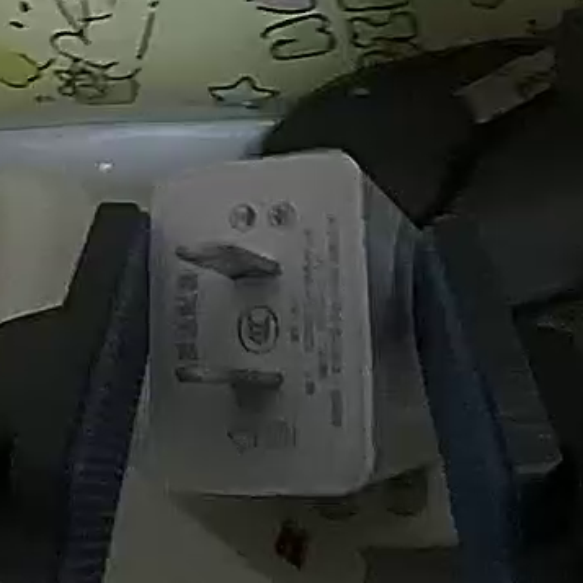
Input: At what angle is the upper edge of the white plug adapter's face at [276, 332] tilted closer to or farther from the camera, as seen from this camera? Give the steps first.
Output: Normal (right, down, forward): x=-0.30, y=-0.09, z=-0.95
Result: 3° farther from the camera
